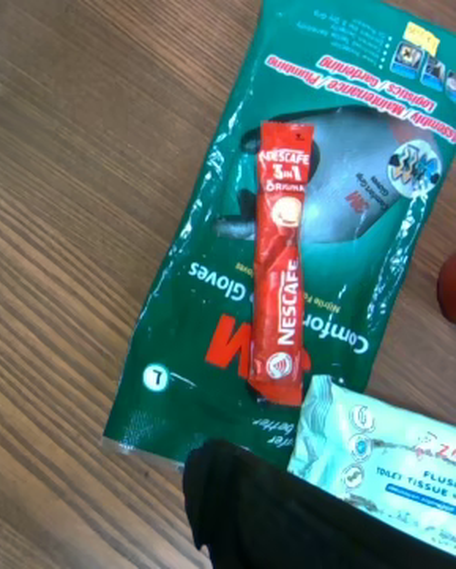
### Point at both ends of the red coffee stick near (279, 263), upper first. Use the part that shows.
(283, 120) and (274, 403)

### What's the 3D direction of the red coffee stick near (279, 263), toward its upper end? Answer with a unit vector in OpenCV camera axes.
x=0.03, y=-0.99, z=0.10

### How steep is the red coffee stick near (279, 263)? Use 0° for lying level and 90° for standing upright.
2°.

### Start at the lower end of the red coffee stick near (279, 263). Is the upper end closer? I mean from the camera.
No.

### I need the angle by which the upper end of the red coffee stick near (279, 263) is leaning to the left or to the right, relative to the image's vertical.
2° to the right.

